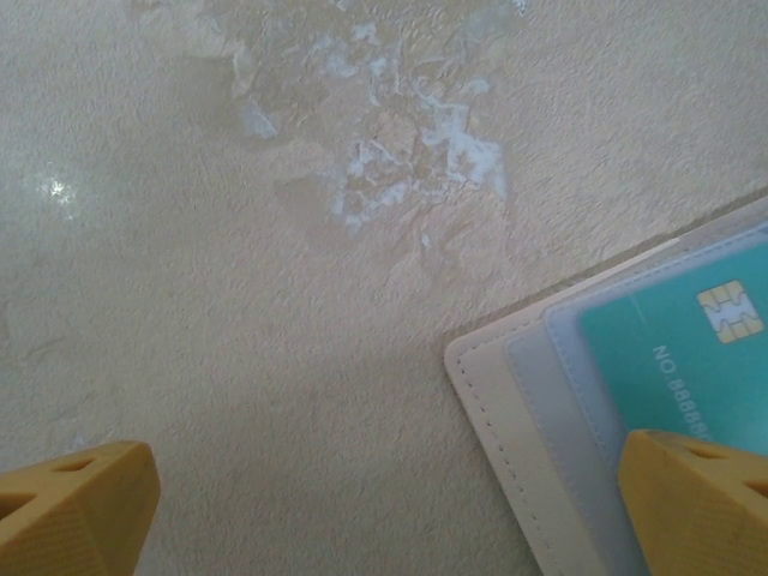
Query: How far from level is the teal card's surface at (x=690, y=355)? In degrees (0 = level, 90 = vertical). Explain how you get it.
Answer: Normal (right, down, forward): (-0.22, -0.10, -0.97)
Up: (-0.07, -0.12, -0.99)
Result: 9°
